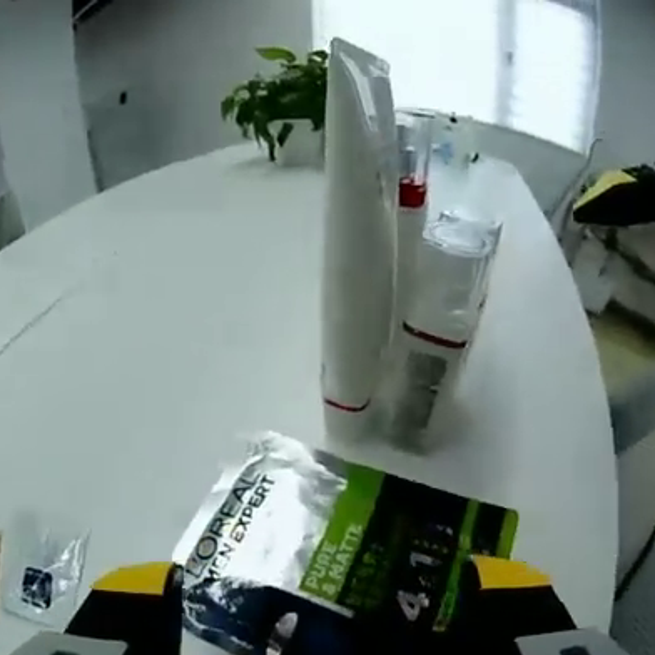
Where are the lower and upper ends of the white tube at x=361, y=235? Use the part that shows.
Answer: x=346, y=437 and x=366, y=40
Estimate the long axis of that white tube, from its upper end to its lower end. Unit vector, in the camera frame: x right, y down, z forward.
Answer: [-0.01, 0.81, 0.58]
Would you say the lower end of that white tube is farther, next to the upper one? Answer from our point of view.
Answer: yes
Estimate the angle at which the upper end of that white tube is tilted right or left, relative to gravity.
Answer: 0°
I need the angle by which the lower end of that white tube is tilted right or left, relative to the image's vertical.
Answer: left by 3°
